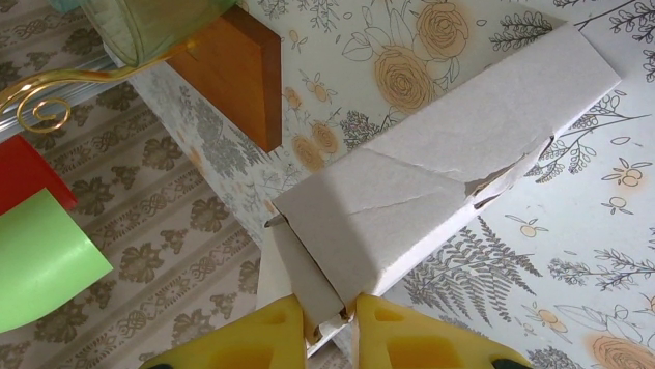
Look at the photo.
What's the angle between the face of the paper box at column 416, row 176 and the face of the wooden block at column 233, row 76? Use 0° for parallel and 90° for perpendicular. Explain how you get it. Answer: Normal (right, down, forward): [0.11, -0.39, -0.92]
Other normal: [-0.69, 0.57, -0.44]
Result: 84°
